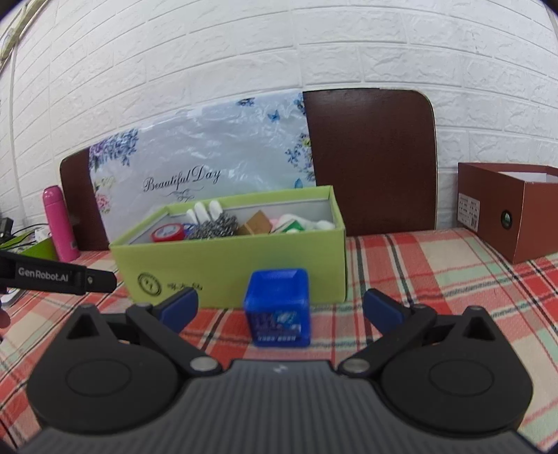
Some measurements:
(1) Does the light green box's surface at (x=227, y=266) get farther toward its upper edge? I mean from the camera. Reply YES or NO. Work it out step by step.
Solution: Normal (right, down, forward): [-0.11, 0.41, -0.90]
Result: NO
